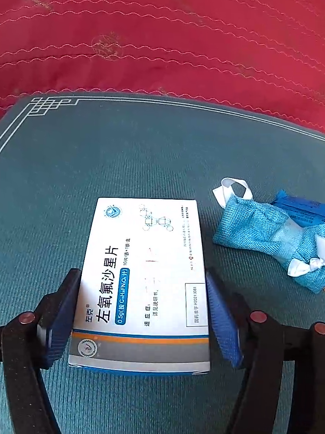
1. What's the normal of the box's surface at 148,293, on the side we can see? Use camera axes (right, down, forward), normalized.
(0.07, -0.62, -0.78)
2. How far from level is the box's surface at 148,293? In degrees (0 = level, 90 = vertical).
6°
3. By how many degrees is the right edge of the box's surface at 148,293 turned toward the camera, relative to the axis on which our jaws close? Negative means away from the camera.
1
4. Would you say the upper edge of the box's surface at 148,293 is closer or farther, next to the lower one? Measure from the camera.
farther
